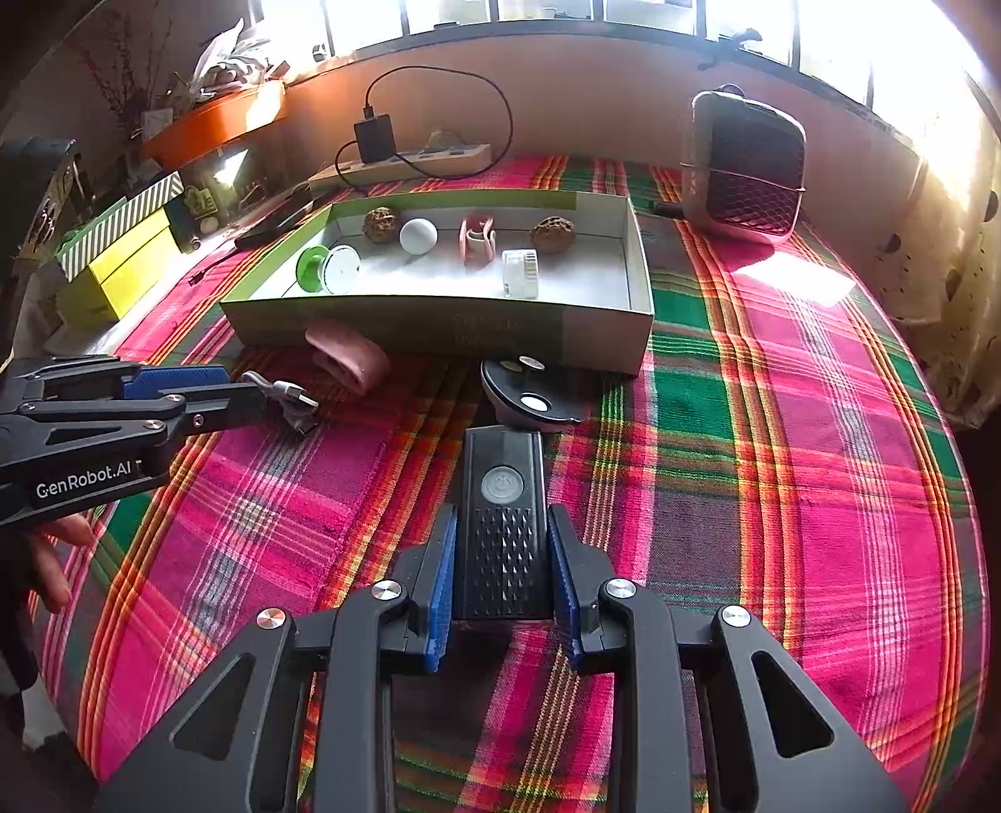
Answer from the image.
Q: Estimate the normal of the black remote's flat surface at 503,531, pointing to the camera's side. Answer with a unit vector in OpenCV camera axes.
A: [-0.04, -0.62, -0.78]
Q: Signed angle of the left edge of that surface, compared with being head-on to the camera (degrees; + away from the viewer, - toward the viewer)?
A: 2
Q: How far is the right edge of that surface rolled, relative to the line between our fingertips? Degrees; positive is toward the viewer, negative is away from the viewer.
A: 3
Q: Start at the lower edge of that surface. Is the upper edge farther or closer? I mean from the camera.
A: farther
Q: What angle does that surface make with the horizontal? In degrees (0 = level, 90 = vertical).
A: 2 degrees
